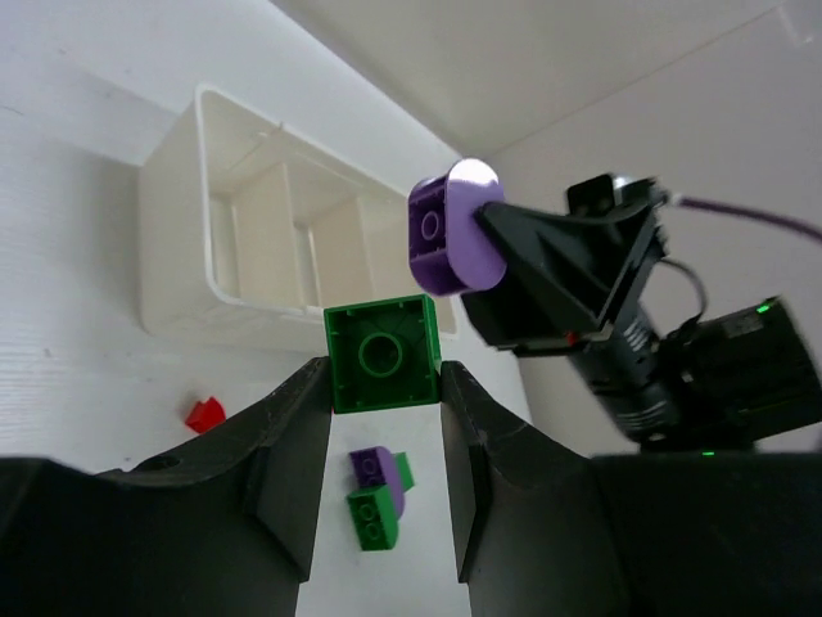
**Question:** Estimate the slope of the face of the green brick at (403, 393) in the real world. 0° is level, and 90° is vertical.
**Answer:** 69 degrees

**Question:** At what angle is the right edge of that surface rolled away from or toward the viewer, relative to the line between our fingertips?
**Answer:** 11 degrees toward the viewer

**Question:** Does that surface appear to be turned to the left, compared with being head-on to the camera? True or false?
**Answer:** true

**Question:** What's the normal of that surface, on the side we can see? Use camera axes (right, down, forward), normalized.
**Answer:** (-0.20, -0.08, -0.98)

